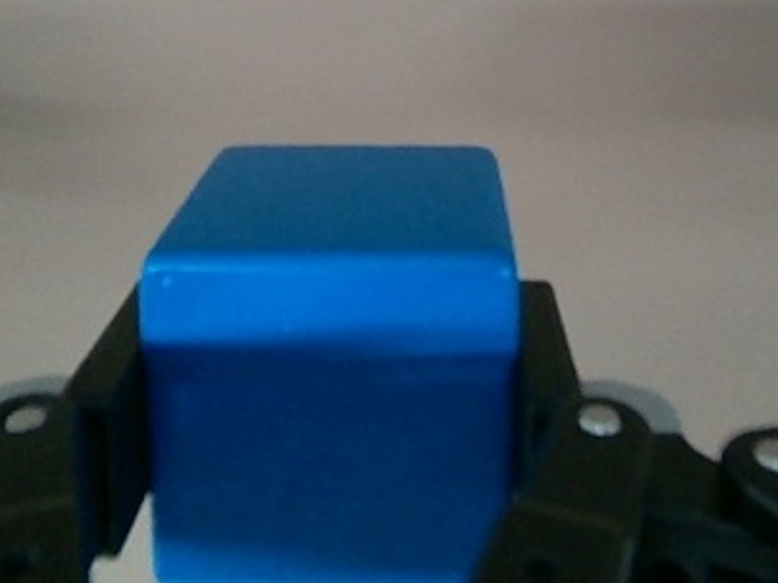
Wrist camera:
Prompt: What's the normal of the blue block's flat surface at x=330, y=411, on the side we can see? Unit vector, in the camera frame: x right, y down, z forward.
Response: [-0.05, 0.35, -0.94]

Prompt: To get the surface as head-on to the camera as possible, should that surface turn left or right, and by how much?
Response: Turn it 6 deg right

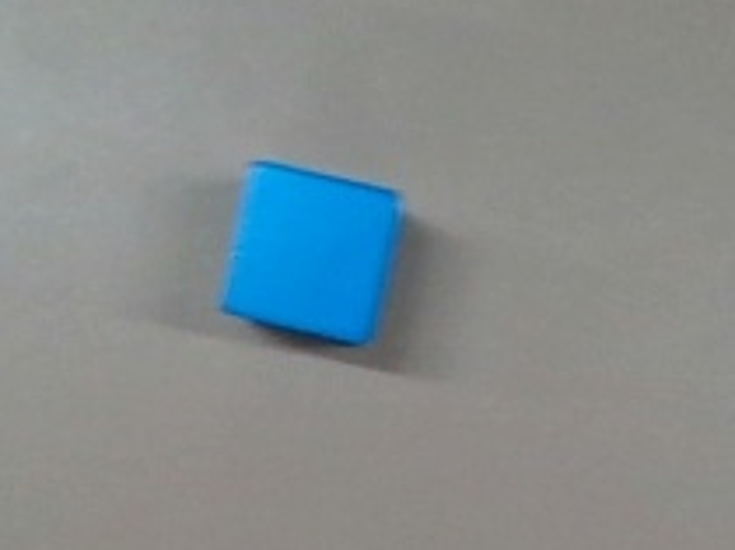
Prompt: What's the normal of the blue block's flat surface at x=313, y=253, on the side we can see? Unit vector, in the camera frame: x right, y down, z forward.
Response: [-0.04, -0.03, -1.00]

